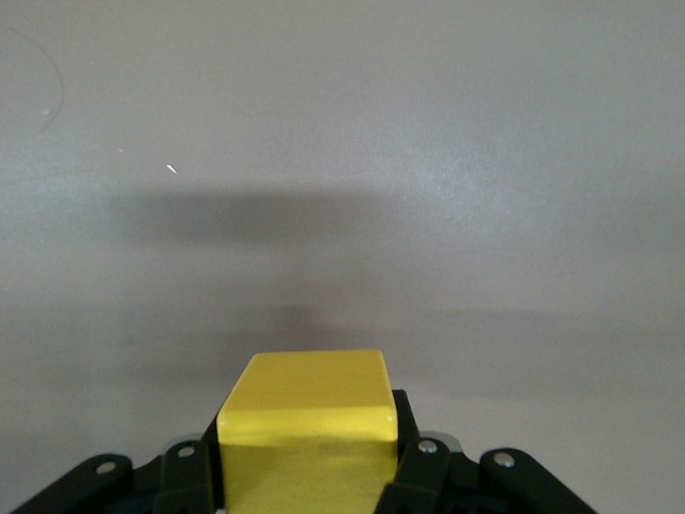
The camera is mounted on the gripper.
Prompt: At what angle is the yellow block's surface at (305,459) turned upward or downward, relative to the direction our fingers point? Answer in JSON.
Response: {"direction": "up", "degrees": 1}

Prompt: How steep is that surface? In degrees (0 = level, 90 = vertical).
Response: 4°

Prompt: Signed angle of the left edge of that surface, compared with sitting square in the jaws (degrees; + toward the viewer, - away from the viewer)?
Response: 1

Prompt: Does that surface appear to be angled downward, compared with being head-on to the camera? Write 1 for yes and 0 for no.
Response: 1

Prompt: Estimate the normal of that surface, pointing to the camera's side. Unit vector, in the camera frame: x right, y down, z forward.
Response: [0.02, 0.09, -1.00]

